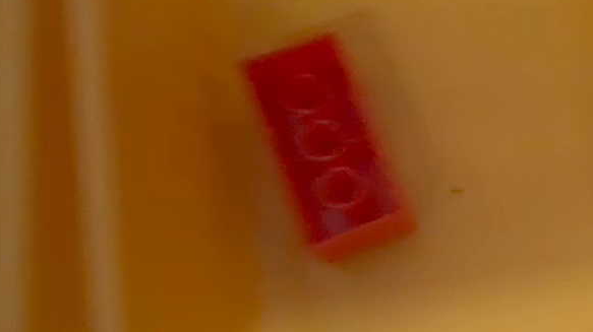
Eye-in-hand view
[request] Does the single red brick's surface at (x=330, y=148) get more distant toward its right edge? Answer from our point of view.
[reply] No.
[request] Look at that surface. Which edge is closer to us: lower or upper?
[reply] Lower.
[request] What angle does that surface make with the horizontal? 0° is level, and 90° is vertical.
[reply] 1 deg.
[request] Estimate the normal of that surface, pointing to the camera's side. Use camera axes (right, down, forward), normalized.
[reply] [-0.30, -0.30, -0.90]
